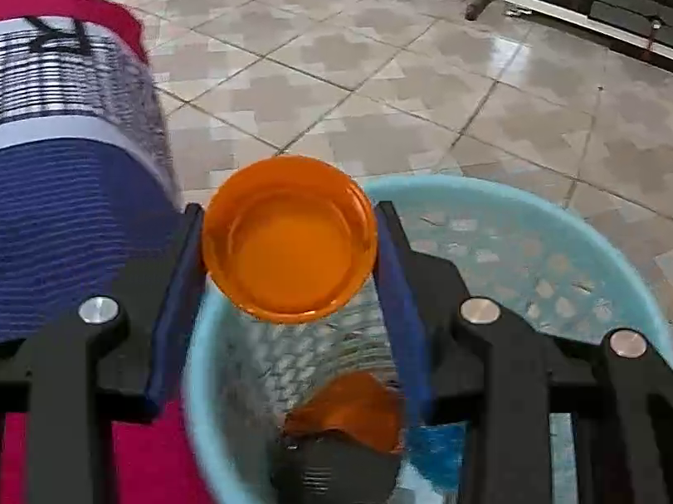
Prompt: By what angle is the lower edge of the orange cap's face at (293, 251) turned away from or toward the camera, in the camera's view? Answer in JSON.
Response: {"direction": "toward", "degrees": 10}

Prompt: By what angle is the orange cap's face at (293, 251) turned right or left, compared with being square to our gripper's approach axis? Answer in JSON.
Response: {"direction": "left", "degrees": 3}

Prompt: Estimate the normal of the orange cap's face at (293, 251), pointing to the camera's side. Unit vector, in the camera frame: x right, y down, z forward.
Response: [0.06, -0.18, -0.98]

